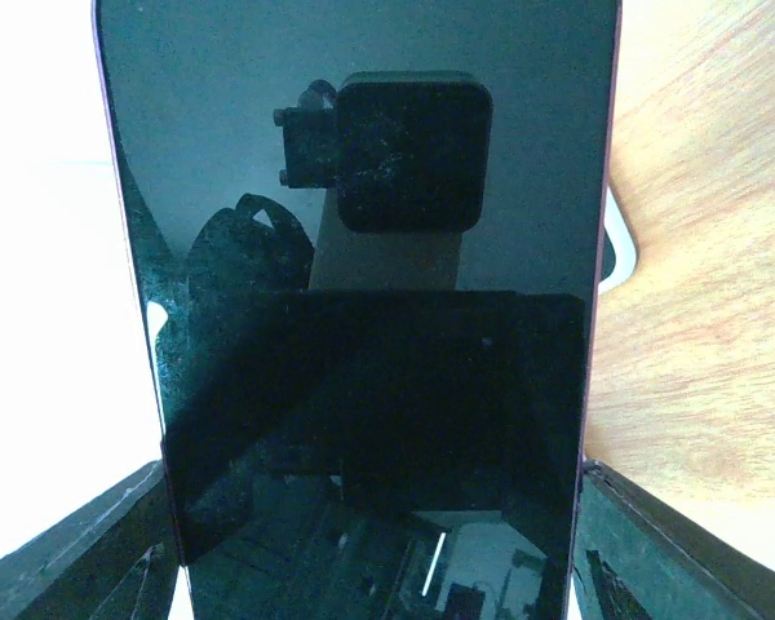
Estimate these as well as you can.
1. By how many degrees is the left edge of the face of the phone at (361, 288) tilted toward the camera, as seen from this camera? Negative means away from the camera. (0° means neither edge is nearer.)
0
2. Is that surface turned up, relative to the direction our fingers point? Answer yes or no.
yes
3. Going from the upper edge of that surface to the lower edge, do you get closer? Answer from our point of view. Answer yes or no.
no
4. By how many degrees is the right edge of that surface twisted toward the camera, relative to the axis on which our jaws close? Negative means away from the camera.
-1
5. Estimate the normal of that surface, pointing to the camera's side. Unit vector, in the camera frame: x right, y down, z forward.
[0.04, 0.22, -0.98]
